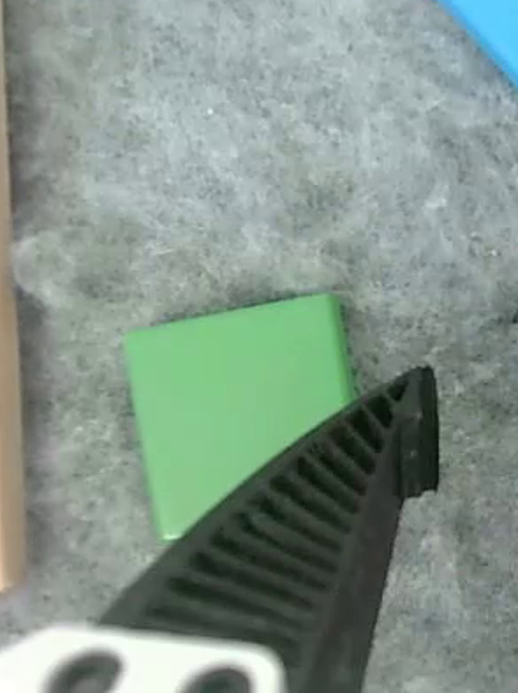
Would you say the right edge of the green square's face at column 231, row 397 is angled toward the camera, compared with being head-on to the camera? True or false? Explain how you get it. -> Normal (right, down, forward): x=-0.23, y=0.03, z=-0.97
Result: true
